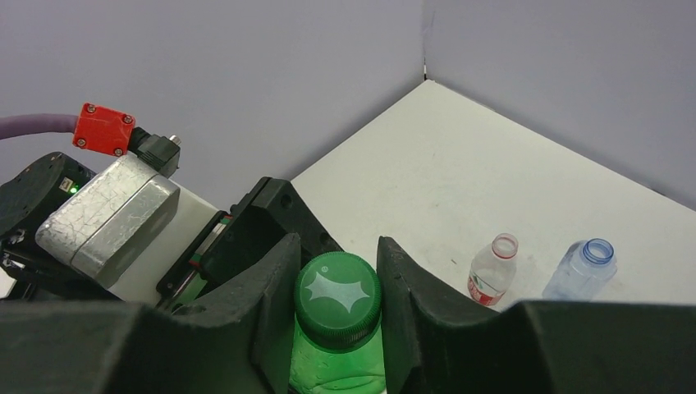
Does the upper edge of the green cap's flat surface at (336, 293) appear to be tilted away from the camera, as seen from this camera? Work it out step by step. Normal (right, down, forward): [-0.08, -0.58, -0.81]
Result: Yes
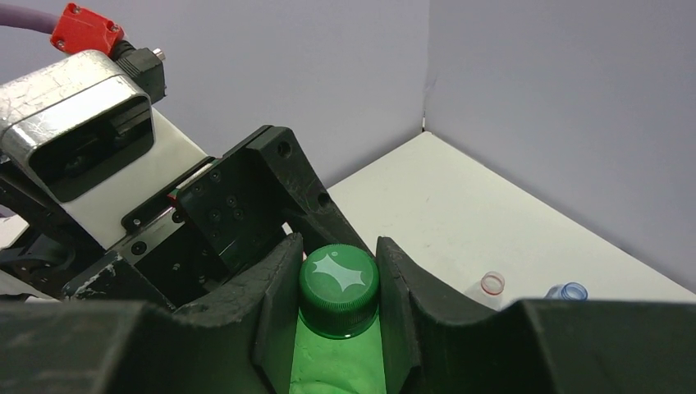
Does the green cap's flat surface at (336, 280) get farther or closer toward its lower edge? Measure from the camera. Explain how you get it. Normal (right, down, forward): [0.06, -0.71, -0.70]
Result: Closer
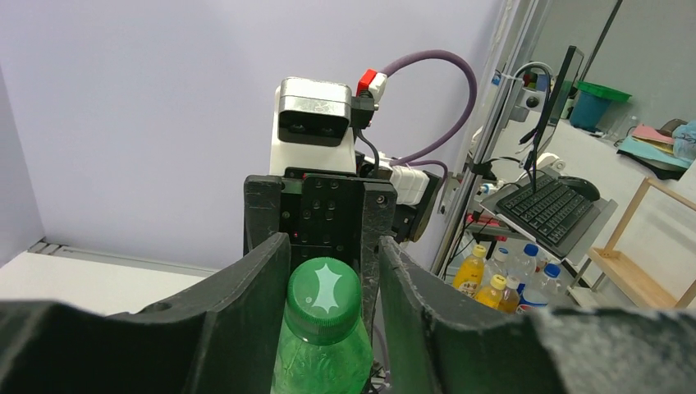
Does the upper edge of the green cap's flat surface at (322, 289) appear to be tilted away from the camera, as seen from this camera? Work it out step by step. Normal (right, down, forward): [0.08, -0.60, -0.79]
Result: Yes
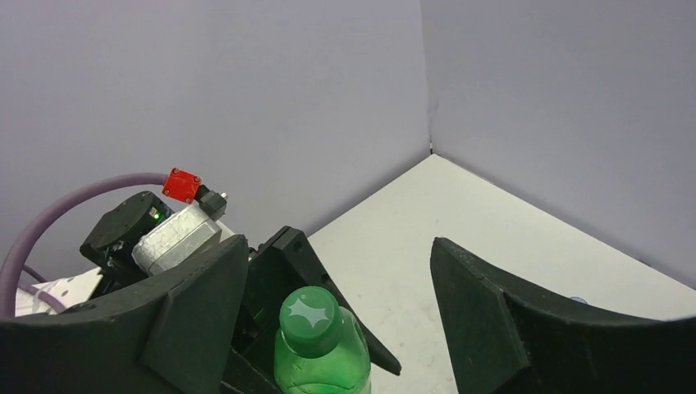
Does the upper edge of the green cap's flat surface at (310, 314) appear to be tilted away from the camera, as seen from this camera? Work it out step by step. Normal (right, down, forward): [-0.03, -0.44, -0.90]
Result: Yes
